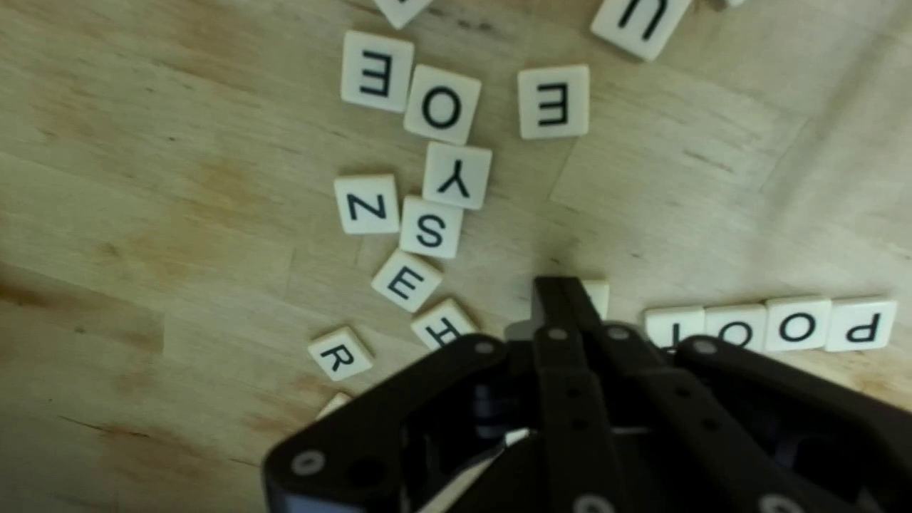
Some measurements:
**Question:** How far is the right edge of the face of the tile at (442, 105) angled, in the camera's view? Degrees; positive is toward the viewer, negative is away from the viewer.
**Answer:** 7

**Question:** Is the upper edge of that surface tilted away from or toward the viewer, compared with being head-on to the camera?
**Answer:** Toward.

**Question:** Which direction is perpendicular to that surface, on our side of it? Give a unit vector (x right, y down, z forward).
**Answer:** [-0.09, 0.48, -0.87]

